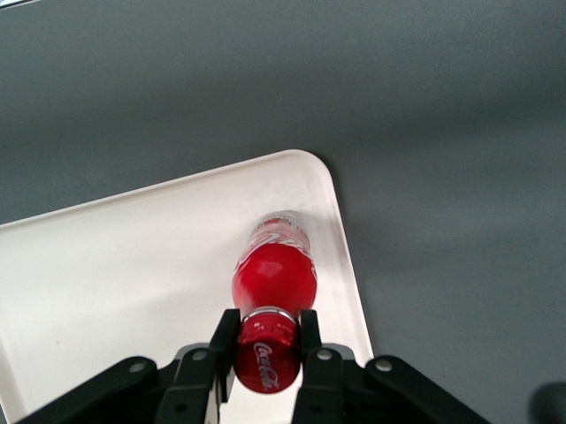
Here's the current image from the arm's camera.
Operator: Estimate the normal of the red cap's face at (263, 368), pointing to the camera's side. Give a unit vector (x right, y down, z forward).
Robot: (0.00, 0.21, -0.98)
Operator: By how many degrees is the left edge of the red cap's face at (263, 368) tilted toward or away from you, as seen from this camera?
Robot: Away by 4°.
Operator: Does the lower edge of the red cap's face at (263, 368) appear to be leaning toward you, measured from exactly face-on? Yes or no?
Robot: No.
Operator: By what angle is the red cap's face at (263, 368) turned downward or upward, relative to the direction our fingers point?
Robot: Down by 5°.
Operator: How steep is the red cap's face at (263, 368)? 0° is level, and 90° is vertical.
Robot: 6°.
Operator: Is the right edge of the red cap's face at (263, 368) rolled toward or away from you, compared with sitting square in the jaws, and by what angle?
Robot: Away by 1°.
